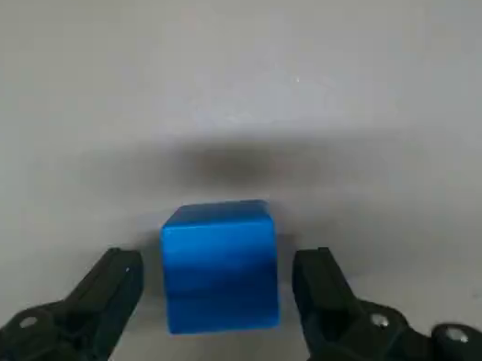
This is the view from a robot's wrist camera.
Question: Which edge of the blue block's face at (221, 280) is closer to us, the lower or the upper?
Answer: upper

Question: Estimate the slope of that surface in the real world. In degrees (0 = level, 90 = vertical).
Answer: 2 degrees

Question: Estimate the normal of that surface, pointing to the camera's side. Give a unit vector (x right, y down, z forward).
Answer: x=0.02, y=0.09, z=-1.00

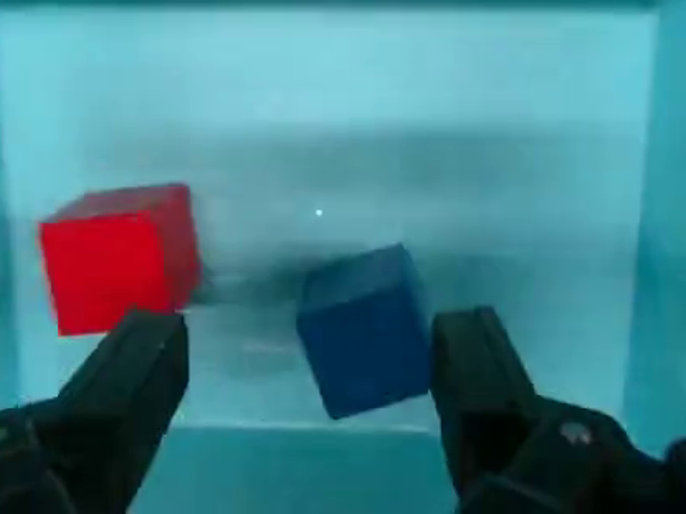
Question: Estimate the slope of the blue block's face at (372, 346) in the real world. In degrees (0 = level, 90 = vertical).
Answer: 3 degrees

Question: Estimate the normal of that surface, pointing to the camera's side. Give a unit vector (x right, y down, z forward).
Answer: x=-0.04, y=0.31, z=-0.95

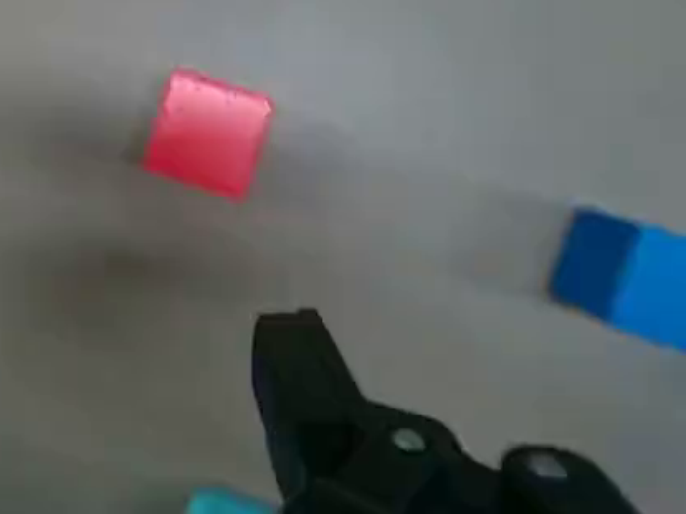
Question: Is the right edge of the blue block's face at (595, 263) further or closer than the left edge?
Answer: closer

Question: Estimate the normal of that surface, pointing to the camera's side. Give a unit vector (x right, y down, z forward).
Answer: x=-0.92, y=-0.28, z=-0.26

